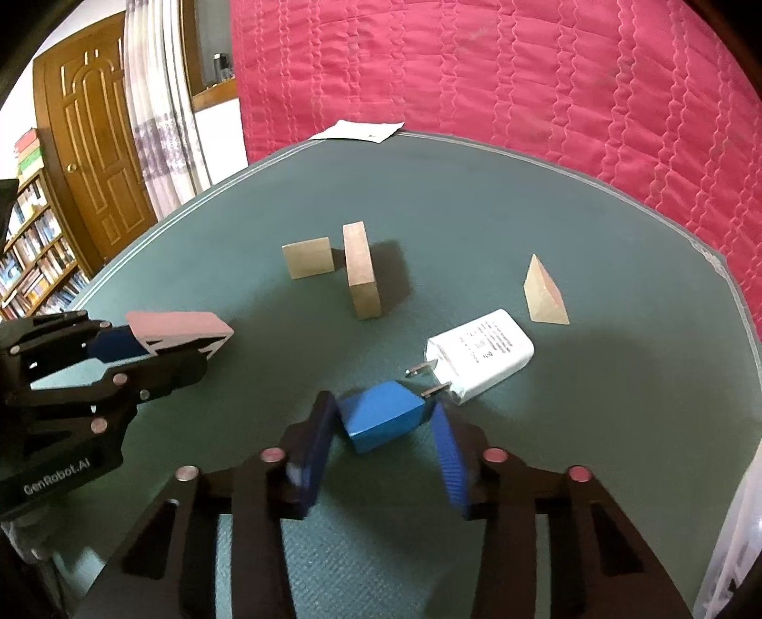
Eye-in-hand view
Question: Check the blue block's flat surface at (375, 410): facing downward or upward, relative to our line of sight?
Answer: upward

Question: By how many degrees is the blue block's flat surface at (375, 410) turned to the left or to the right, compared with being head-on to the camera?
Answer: 11° to the left

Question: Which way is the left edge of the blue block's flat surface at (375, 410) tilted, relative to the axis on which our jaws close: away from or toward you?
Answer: away from me

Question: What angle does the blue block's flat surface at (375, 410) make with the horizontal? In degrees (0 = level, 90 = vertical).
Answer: 17°

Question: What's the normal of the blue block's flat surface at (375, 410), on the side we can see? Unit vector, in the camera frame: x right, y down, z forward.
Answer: (-0.14, -0.85, -0.51)

